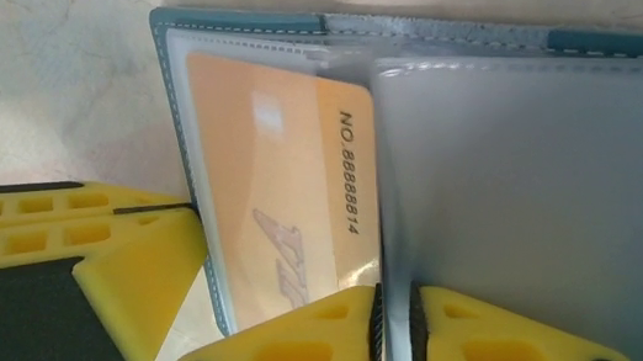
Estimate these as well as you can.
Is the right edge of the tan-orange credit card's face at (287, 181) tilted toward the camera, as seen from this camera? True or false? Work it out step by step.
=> Normal (right, down, forward): (-0.70, 0.36, -0.61)
Result: True.
